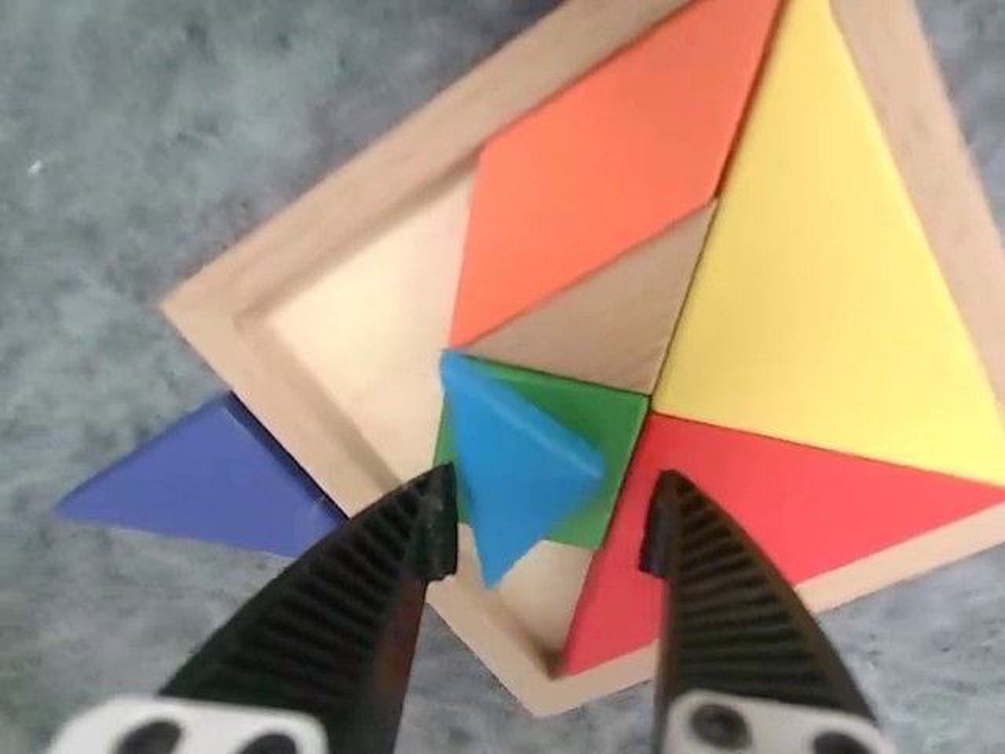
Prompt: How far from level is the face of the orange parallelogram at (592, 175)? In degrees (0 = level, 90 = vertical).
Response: 4°.

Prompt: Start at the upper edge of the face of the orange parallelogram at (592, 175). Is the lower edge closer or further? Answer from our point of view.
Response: Further.

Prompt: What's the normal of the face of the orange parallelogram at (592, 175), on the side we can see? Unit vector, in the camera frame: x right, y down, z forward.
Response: x=-0.07, y=0.47, z=-0.88

